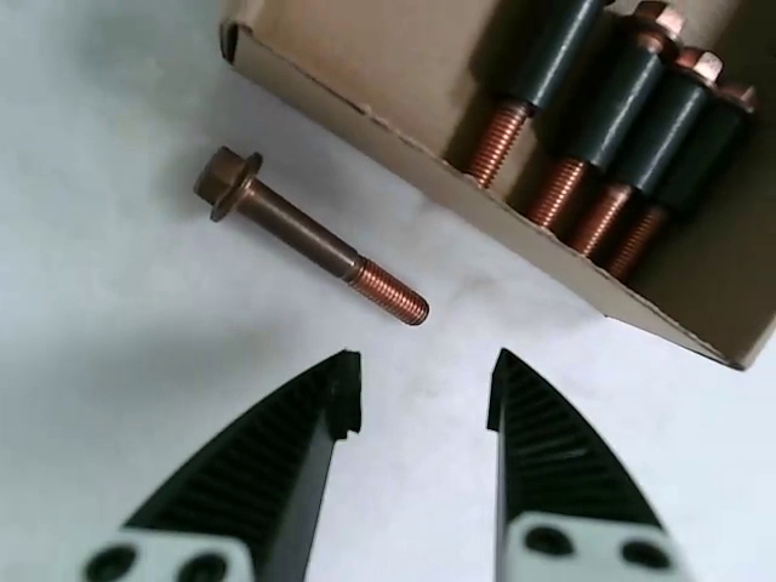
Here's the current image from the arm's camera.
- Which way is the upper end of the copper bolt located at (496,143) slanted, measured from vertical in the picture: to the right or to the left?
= to the right
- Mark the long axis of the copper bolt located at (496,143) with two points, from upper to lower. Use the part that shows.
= (519,100) and (475,184)
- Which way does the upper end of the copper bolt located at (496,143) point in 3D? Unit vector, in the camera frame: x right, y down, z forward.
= x=0.45, y=-0.89, z=-0.09
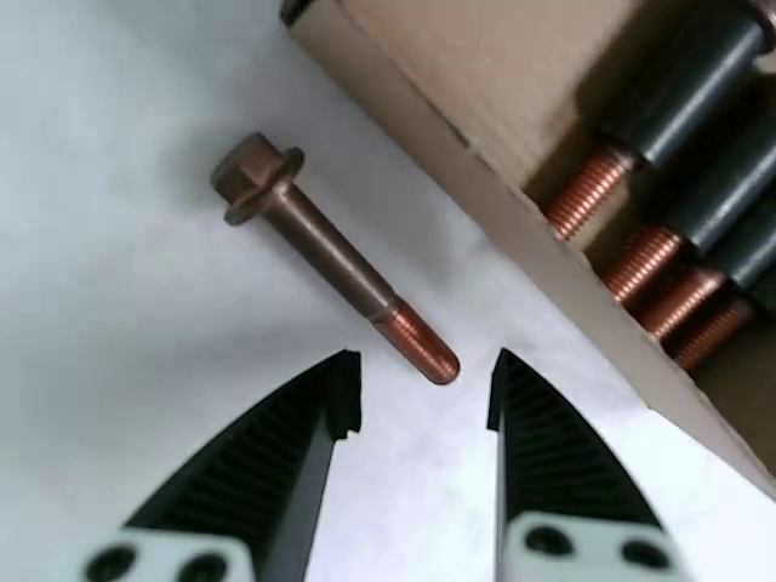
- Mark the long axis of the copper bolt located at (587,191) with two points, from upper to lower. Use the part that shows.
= (624,147) and (552,232)
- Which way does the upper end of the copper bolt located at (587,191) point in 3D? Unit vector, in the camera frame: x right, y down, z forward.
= x=0.63, y=-0.77, z=-0.12
